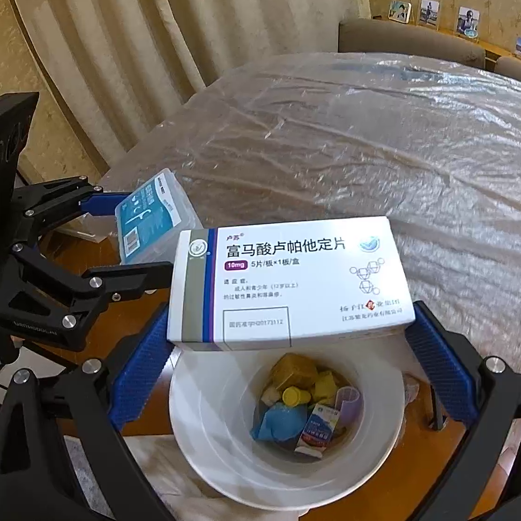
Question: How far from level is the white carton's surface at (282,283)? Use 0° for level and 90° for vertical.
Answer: 13°

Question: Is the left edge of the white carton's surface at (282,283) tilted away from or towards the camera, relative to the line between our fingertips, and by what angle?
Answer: 0°

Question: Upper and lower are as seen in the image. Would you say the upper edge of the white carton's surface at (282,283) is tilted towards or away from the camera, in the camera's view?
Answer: away

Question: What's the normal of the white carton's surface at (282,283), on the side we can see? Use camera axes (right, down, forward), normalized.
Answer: x=-0.10, y=-0.48, z=-0.87

